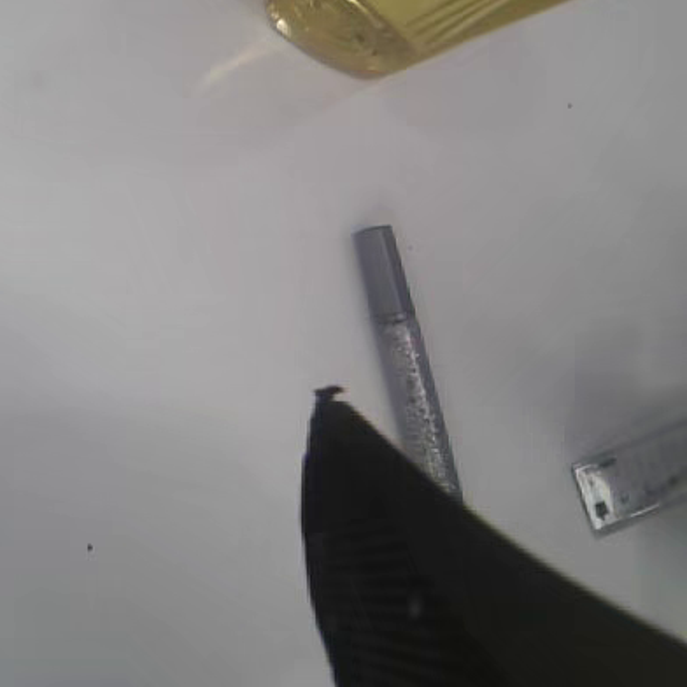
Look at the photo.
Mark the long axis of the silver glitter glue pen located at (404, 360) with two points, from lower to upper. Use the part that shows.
(442, 501) and (370, 228)
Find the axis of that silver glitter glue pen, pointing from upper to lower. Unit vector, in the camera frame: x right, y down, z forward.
x=0.23, y=0.96, z=0.16
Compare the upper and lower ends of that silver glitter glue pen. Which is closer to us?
upper
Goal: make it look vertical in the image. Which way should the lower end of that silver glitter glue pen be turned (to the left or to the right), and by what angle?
turn it 15° left
